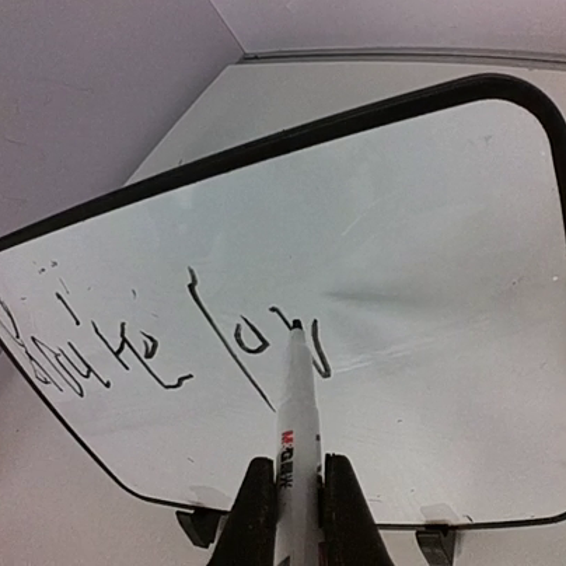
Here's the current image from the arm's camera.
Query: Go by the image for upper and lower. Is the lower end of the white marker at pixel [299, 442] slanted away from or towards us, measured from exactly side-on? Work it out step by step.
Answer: Ends: lower [296, 565]; upper [301, 320]
Axis, upper to lower (right, down, forward): x=-0.04, y=0.39, z=-0.92
Result: Towards us
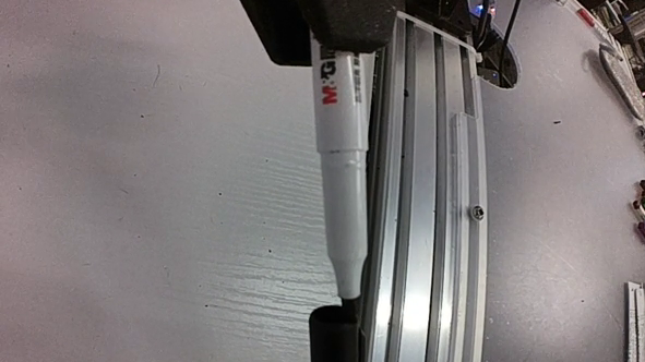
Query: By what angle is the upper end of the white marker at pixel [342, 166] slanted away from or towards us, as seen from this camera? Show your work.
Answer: Ends: upper [333, 34]; lower [351, 298]
Axis, lower to upper (right, down, forward): x=-0.07, y=-0.99, z=-0.10
Result: Towards us by 4°
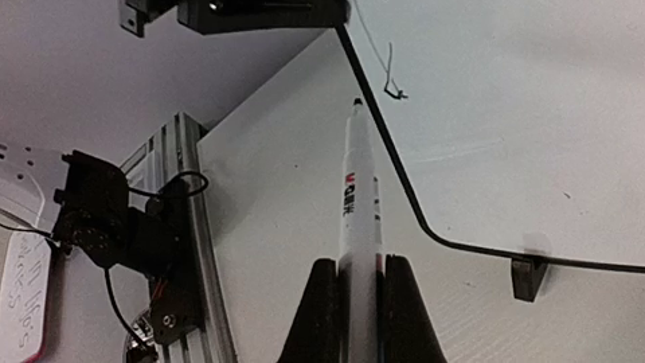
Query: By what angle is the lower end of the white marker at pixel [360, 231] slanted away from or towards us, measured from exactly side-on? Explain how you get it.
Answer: Ends: lower [360, 362]; upper [361, 100]
Axis, upper to lower (right, down, forward): x=-0.07, y=0.70, z=-0.71
Result: Towards us by 44°
